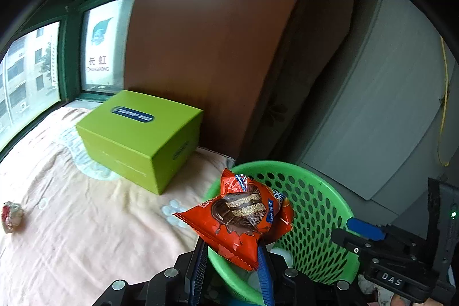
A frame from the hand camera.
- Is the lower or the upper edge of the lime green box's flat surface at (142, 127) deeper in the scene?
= upper
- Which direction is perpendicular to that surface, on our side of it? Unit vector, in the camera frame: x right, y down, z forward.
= (0.19, -0.71, -0.68)
